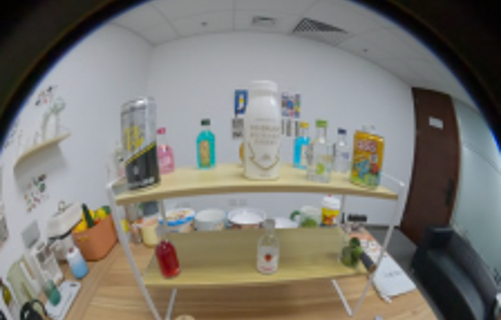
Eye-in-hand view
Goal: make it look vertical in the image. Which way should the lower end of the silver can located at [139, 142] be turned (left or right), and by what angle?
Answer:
Turn it left by 3°.
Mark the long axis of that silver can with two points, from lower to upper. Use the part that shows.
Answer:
[144, 186] and [139, 99]
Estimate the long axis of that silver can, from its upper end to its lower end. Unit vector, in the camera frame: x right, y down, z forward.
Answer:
[-0.01, 0.99, 0.12]
